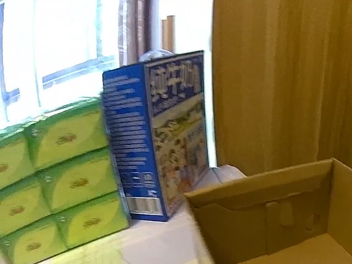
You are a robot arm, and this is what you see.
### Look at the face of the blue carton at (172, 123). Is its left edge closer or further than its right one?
Closer.

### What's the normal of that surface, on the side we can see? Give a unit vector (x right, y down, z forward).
(0.87, 0.00, -0.48)

